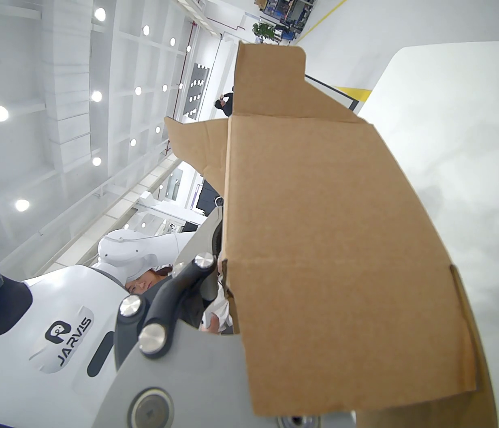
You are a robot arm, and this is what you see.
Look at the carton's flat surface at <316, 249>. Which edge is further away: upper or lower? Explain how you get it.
Normal (right, down, forward): x=0.09, y=-0.51, z=-0.86
Result: Upper

